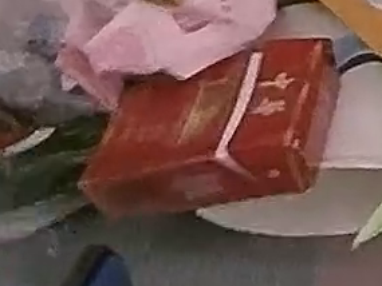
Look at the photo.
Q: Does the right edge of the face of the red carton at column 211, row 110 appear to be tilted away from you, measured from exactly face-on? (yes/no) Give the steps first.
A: Normal (right, down, forward): x=-0.49, y=-0.64, z=-0.60
Result: no
